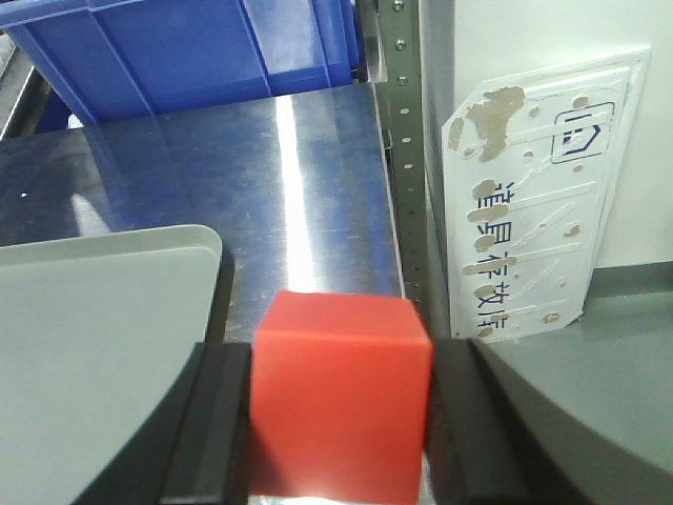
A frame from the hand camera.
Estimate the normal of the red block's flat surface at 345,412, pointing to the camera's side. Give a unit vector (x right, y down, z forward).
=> x=0.00, y=0.18, z=-0.98
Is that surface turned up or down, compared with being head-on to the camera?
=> down
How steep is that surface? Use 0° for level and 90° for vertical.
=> 53 deg
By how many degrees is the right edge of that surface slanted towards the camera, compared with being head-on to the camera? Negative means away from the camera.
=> -1
